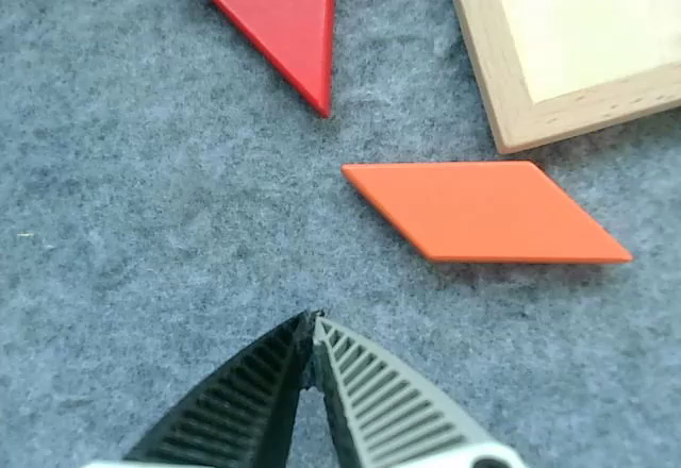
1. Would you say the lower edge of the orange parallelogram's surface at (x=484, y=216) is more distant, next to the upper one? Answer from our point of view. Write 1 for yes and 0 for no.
0
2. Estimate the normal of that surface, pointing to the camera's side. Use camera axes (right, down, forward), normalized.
[-0.15, -0.11, -0.98]
